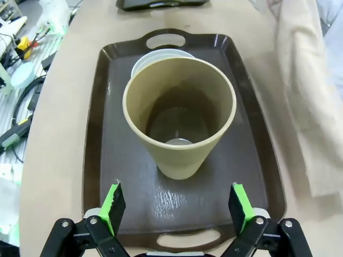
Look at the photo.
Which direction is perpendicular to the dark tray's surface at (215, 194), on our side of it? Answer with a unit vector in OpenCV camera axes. [-0.04, -0.44, -0.90]
